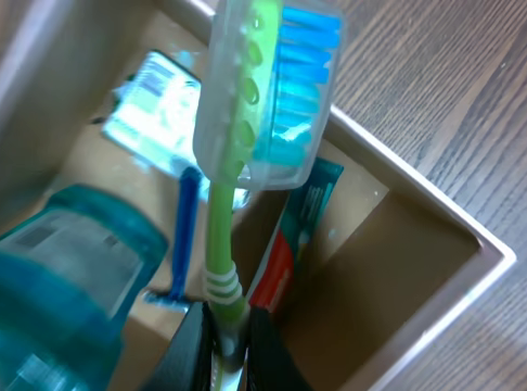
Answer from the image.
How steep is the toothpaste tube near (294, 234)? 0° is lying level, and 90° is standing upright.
9°.
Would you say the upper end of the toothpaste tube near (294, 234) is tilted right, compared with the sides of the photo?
Yes.
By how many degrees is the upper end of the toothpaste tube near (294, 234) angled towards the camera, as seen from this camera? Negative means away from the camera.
7
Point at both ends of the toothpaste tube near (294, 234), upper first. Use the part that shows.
(329, 160) and (259, 308)
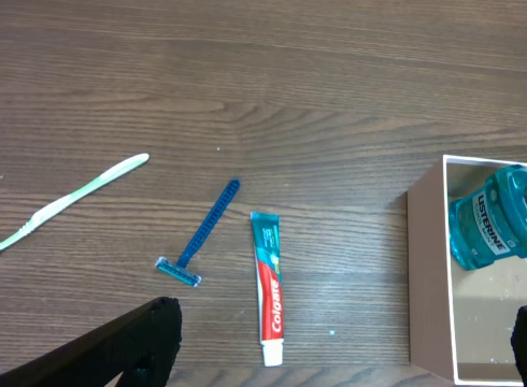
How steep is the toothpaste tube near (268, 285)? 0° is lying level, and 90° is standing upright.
1°.
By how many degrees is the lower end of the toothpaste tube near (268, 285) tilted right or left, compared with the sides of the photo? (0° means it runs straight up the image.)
3° right.
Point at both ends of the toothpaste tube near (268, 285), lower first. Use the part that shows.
(273, 366) and (264, 211)
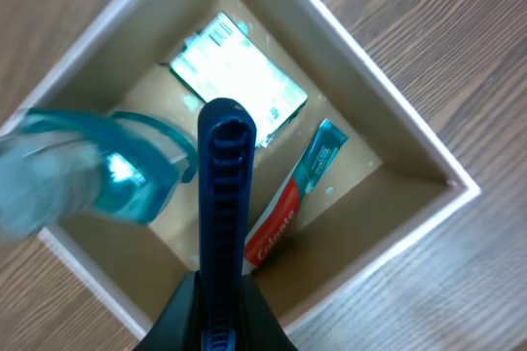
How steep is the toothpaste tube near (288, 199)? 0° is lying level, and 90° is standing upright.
3°.
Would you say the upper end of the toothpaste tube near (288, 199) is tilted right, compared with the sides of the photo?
Yes.
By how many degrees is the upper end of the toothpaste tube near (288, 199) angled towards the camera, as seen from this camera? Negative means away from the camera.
5
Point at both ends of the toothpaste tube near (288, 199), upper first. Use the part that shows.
(338, 126) and (240, 270)
